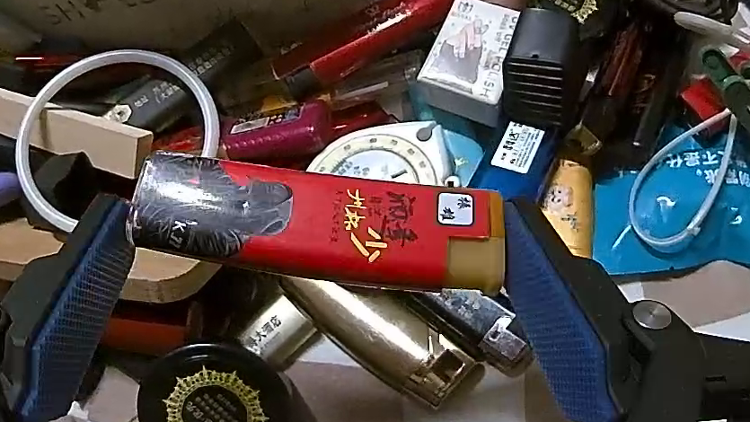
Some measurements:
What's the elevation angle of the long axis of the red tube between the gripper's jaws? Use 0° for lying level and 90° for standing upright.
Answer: 18°
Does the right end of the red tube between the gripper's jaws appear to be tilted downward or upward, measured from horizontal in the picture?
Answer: downward
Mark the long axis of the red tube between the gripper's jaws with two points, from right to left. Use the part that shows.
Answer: (508,251) and (132,190)
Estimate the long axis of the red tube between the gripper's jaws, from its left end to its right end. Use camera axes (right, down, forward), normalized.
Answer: [0.99, 0.15, 0.07]
